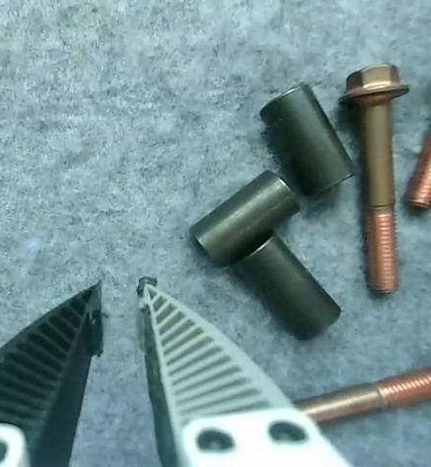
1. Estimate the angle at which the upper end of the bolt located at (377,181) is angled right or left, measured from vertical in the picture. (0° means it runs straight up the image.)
4° left.
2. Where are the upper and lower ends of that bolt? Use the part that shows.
(369,67) and (385,293)
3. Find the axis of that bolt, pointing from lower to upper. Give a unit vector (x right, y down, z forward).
[-0.09, -0.99, -0.09]
